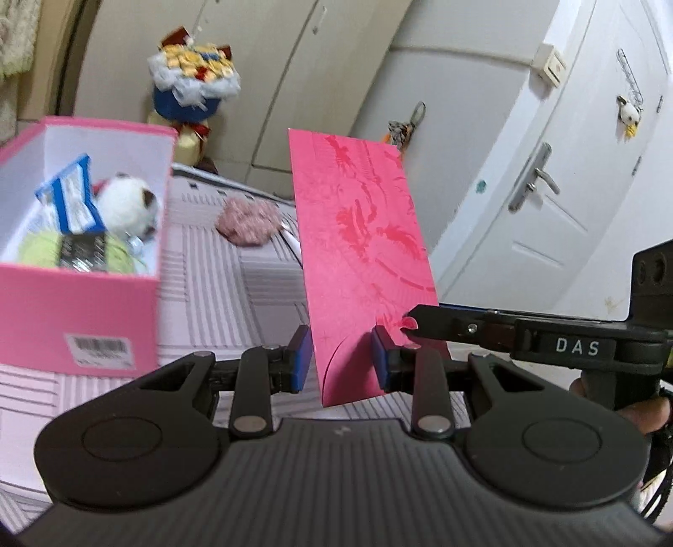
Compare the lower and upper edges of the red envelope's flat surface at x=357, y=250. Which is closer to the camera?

Lower.

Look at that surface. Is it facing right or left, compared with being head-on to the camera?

Right.

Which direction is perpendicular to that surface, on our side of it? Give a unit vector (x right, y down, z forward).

x=0.32, y=-0.29, z=-0.90

